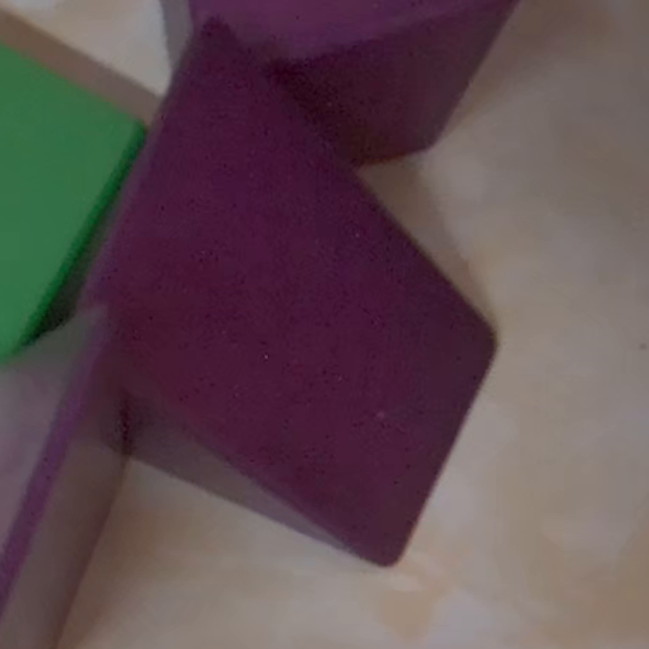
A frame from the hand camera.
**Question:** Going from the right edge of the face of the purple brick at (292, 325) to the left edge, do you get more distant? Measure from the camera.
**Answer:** no

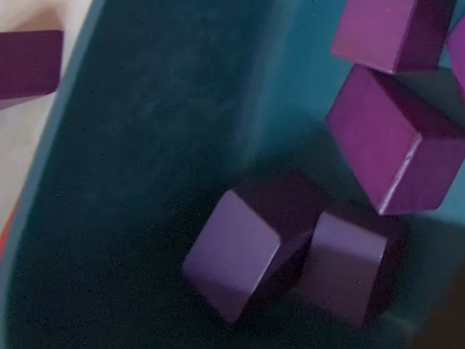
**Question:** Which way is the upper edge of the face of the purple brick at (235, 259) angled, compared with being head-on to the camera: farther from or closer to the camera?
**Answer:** closer

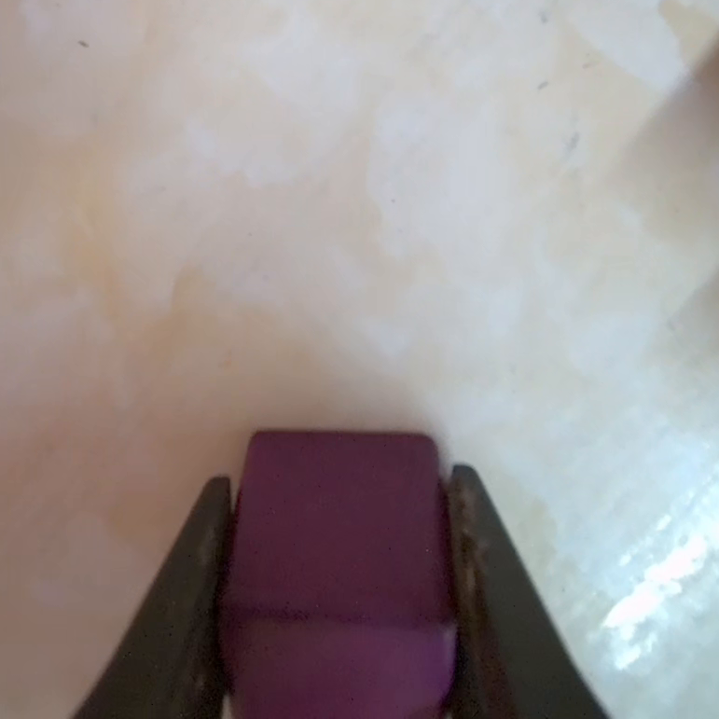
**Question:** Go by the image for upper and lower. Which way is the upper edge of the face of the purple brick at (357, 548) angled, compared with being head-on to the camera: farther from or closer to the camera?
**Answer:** farther

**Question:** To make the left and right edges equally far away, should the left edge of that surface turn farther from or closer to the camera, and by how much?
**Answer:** turn it 1° closer to the camera

